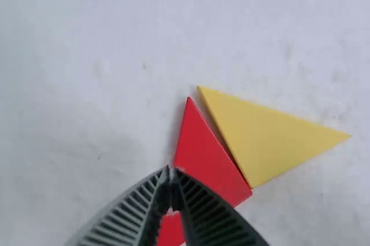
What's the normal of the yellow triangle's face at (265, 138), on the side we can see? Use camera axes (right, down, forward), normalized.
x=0.01, y=-0.14, z=-0.99
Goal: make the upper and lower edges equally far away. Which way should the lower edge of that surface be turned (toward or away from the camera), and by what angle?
turn it away from the camera by 5 degrees
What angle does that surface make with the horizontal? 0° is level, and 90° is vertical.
2 degrees
